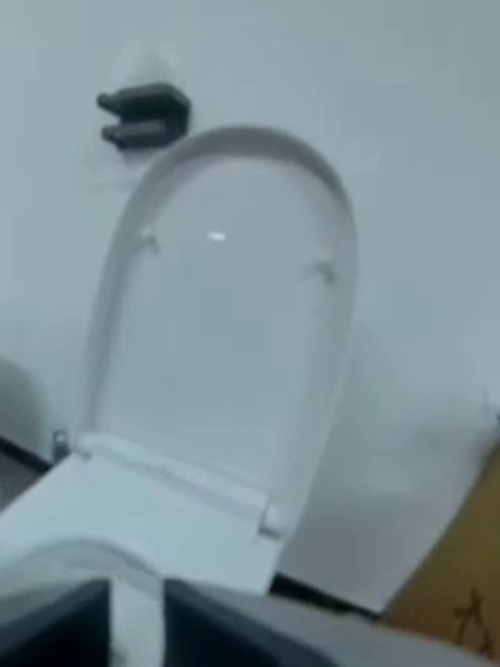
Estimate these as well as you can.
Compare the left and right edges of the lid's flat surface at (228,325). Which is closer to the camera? the right edge
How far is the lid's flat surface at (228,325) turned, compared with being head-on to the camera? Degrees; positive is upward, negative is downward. 2
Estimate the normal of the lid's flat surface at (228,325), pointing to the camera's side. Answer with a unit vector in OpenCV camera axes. (-0.17, -0.02, -0.99)
